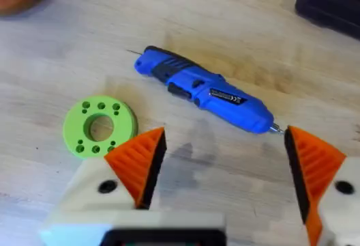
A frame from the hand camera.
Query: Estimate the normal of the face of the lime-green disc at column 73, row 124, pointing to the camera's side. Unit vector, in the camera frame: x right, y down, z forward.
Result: [-0.03, -0.17, -0.98]
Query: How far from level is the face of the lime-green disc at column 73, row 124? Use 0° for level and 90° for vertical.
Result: 0 degrees
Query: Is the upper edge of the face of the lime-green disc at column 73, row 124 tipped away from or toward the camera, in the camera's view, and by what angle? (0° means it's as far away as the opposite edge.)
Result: Away by 11 degrees
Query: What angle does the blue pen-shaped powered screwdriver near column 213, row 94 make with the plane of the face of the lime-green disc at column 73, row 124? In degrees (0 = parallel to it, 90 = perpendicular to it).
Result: 4 degrees
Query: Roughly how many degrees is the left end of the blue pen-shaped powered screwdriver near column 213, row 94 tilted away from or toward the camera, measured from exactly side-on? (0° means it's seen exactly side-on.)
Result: Away by 8 degrees
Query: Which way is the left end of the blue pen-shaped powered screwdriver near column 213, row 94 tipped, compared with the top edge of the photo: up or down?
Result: Up
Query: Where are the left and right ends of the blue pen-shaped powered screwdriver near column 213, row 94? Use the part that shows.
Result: column 140, row 52 and column 282, row 133
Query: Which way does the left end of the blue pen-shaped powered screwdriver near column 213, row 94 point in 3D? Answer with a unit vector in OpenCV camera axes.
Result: [-0.85, -0.50, 0.18]
